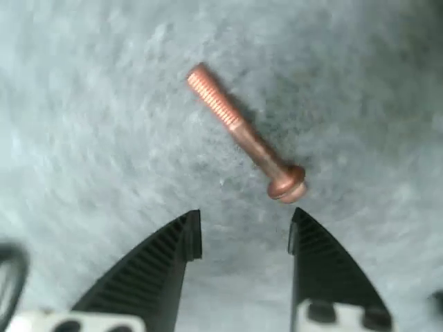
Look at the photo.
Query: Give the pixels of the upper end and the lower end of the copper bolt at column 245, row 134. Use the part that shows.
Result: column 191, row 69 and column 298, row 198
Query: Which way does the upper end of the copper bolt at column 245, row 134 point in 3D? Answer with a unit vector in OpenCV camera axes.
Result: x=-0.63, y=-0.70, z=-0.33
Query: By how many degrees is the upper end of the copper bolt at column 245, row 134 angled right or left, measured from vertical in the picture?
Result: 40 degrees left.
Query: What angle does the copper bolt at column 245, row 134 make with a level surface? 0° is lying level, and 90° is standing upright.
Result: 2 degrees.
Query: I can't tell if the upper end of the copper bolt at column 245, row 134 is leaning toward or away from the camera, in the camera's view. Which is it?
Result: Toward.
